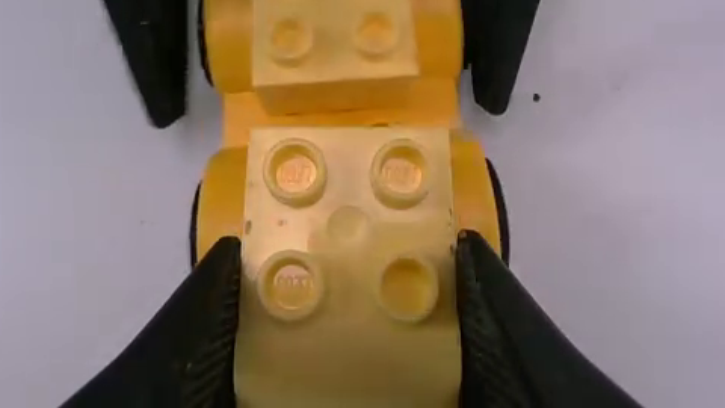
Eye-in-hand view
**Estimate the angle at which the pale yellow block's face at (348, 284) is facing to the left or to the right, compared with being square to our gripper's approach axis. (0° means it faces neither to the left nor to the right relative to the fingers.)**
0 degrees

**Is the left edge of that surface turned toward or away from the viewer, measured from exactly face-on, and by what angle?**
0 degrees

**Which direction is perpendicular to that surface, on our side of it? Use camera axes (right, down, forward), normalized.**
x=0.02, y=-0.07, z=-1.00

